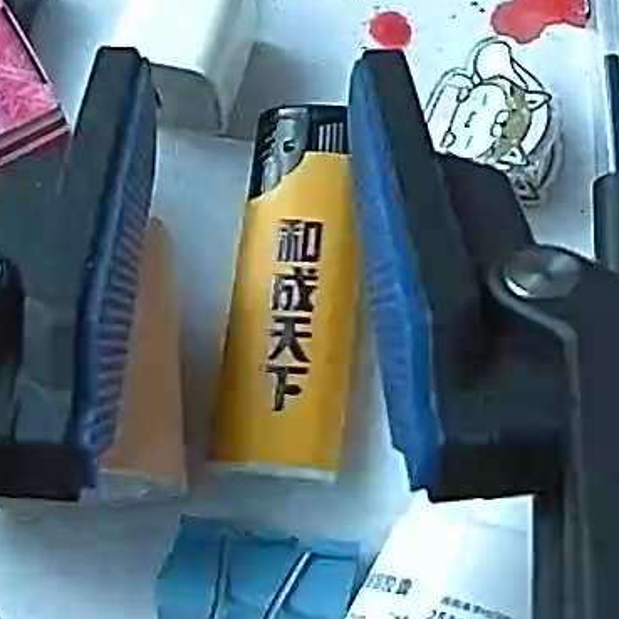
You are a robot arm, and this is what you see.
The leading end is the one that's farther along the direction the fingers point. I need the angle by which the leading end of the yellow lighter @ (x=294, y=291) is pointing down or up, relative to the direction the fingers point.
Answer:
up by 29°
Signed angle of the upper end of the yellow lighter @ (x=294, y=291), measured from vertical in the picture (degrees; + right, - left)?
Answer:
5
